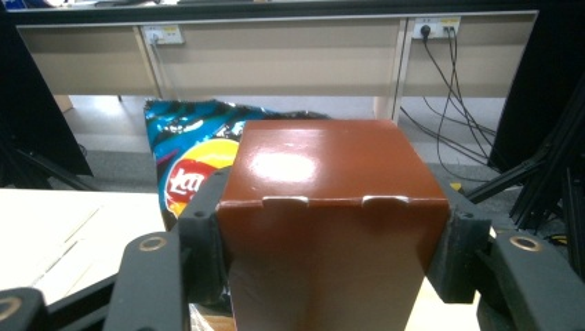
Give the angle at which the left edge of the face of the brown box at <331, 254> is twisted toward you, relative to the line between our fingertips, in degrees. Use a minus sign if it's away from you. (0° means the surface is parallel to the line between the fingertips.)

1

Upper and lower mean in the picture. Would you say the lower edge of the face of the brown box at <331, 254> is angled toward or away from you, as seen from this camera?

Away from me.

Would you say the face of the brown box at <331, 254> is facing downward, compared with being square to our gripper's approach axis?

Yes.

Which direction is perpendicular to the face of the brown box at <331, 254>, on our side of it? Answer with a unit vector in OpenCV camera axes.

(0.02, 0.52, -0.85)

